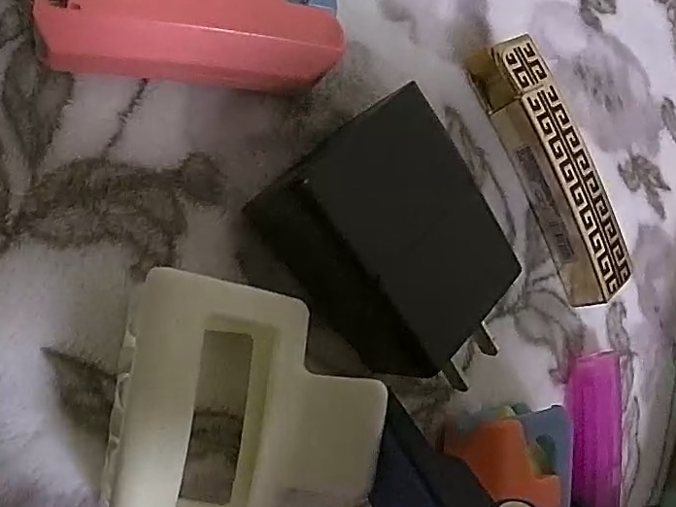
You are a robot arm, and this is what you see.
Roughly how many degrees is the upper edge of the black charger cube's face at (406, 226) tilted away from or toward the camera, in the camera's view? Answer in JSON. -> {"direction": "away", "degrees": 8}
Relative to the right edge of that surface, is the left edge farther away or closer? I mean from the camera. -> closer
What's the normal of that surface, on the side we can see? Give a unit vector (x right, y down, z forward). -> [0.49, -0.07, -0.87]
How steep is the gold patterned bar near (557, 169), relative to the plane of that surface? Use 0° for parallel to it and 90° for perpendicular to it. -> 6 degrees
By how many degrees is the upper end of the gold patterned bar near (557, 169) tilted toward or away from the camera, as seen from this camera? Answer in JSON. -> {"direction": "toward", "degrees": 6}
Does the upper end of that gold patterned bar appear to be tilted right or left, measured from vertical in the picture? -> left
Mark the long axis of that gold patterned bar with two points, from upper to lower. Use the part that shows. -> (493, 43) and (607, 301)
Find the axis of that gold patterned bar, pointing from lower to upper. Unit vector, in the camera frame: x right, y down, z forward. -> [-0.44, -0.90, -0.07]
